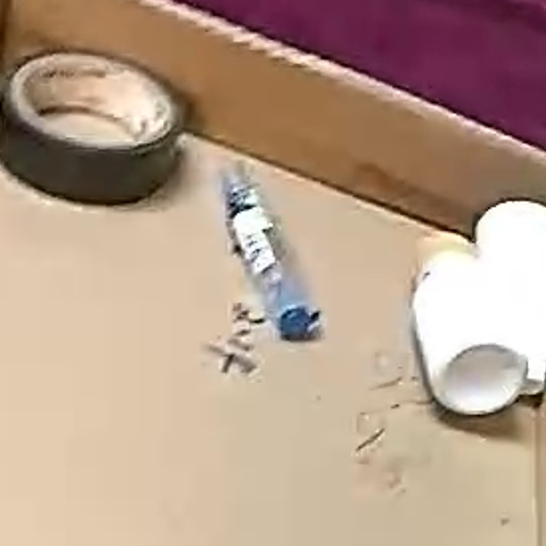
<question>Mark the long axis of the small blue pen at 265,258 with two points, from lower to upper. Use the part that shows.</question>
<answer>304,346 and 227,169</answer>
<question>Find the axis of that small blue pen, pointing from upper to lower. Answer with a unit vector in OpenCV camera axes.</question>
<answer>x=0.32, y=0.71, z=-0.62</answer>
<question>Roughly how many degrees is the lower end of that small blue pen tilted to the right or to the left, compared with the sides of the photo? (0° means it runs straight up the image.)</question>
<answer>23° right</answer>
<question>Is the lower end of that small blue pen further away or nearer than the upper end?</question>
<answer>nearer</answer>
